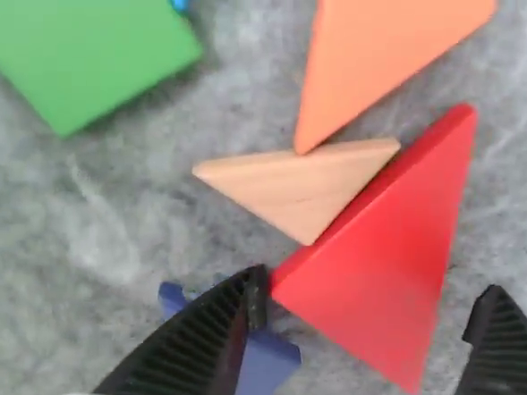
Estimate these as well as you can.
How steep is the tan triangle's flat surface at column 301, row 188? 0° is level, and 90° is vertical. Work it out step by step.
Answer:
Normal (right, down, forward): x=0.05, y=0.45, z=-0.89
Up: x=0.05, y=0.43, z=-0.90
Result: 1 deg
